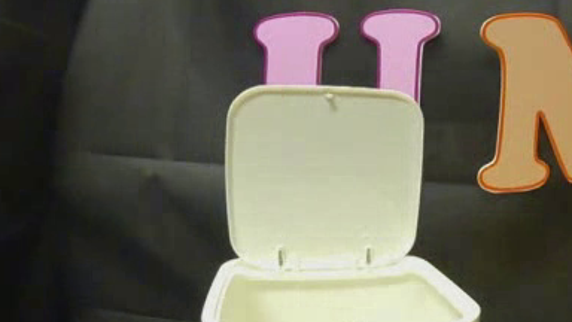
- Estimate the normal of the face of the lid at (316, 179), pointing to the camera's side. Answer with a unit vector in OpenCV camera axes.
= x=0.01, y=0.17, z=-0.98
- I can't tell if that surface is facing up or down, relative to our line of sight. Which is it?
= Down.
